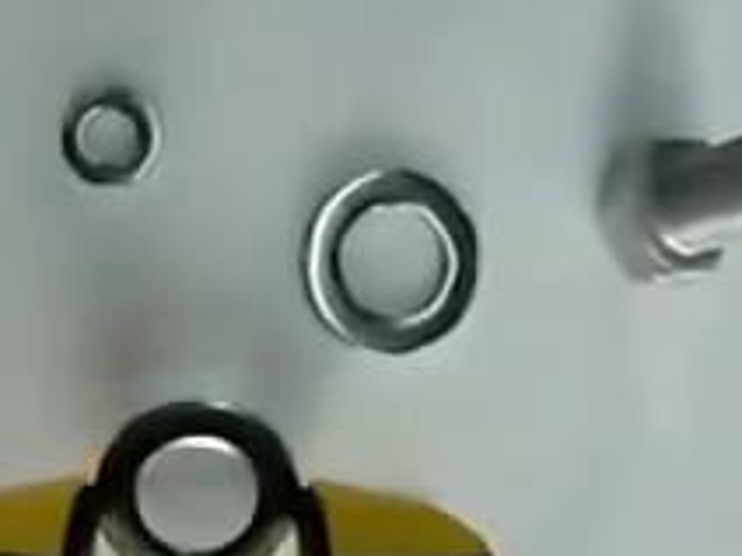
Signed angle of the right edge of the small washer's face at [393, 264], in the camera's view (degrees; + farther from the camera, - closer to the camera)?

16

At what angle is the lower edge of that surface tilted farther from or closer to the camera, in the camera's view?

5° closer

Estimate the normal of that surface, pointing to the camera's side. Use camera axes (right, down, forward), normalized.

[0.25, -0.07, -0.97]

